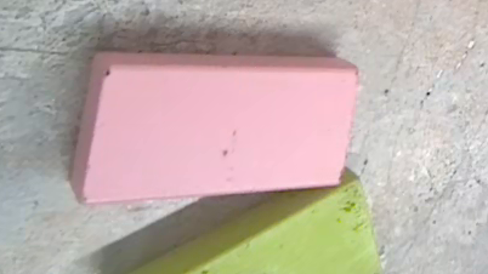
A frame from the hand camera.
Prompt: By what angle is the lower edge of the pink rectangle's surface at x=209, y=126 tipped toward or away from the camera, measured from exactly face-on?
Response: 16° away

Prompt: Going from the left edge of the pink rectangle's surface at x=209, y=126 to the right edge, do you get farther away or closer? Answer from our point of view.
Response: Farther away

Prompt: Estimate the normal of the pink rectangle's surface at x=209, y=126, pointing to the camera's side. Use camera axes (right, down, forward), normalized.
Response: [0.29, 0.28, -0.91]

